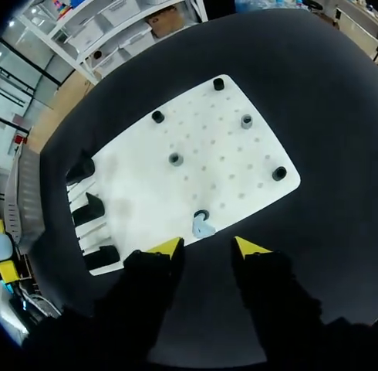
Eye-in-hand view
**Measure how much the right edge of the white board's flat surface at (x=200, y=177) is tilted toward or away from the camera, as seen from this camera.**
13° toward.

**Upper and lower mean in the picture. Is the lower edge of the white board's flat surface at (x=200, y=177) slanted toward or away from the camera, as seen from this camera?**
Toward.

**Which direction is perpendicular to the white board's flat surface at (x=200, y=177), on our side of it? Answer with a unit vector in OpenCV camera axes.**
[-0.29, -0.13, -0.95]

